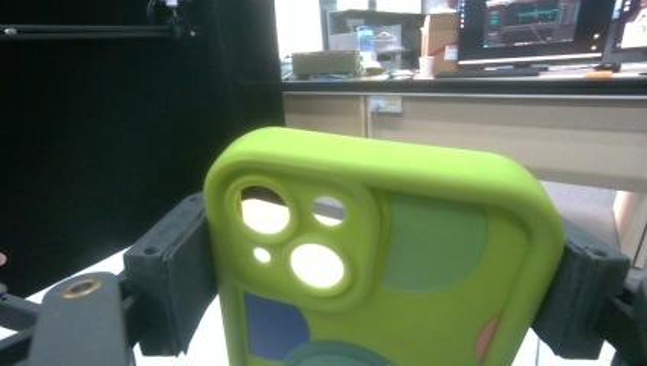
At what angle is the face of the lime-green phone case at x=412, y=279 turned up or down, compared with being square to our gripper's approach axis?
down by 3°

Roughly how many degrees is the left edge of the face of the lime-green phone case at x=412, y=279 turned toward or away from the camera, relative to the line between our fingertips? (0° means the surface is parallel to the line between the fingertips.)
away by 11°

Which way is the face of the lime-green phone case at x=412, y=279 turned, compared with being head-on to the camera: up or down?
down

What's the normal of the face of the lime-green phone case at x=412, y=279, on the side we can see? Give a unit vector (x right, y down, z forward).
(-0.19, 0.35, -0.92)

